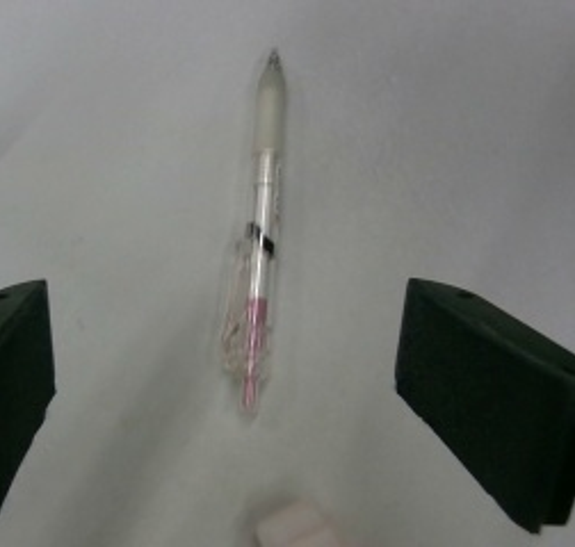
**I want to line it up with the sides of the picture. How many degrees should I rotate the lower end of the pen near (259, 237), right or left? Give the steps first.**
Ends: lower (238, 411); upper (280, 51)
Result: turn it 7 deg right

